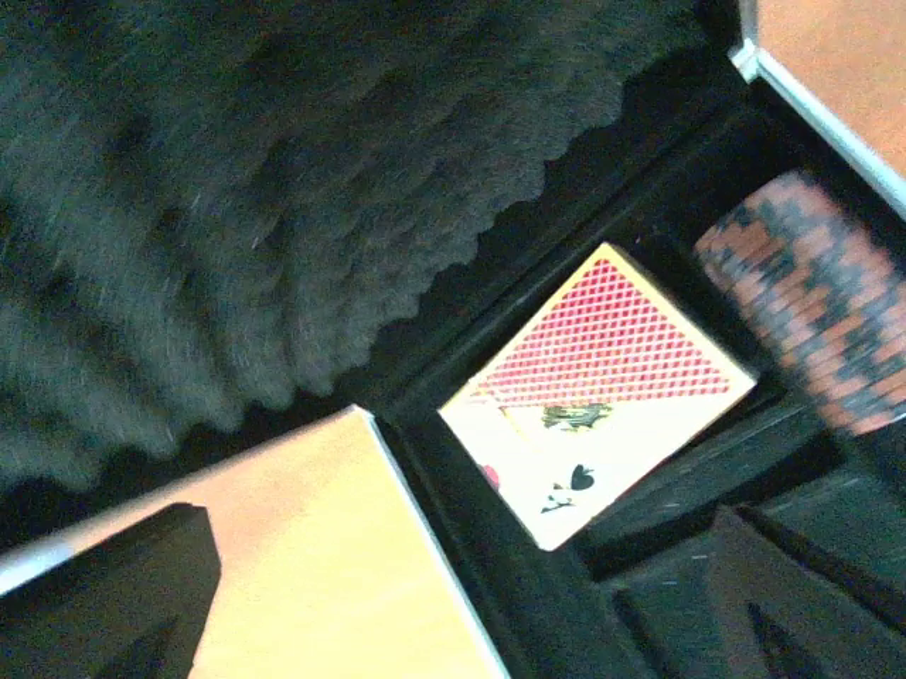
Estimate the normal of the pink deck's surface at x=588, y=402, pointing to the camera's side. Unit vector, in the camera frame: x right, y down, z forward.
[-0.52, 0.01, -0.85]
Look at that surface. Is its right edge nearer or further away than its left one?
nearer
